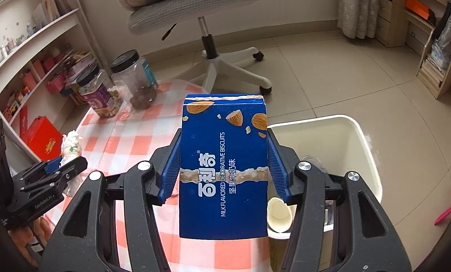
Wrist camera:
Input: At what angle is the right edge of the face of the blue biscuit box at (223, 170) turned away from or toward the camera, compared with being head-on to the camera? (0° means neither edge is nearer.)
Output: away by 1°
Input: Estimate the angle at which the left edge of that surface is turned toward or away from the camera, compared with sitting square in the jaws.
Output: toward by 1°
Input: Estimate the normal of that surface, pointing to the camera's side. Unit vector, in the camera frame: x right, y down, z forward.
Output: [0.02, -0.16, -0.99]
